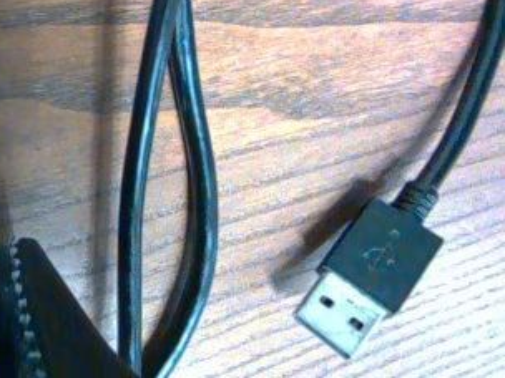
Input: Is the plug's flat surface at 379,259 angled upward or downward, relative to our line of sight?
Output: Up
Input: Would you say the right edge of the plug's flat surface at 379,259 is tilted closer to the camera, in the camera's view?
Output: No
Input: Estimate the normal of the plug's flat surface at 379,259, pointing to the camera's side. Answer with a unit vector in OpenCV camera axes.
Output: (0.34, -0.29, -0.90)
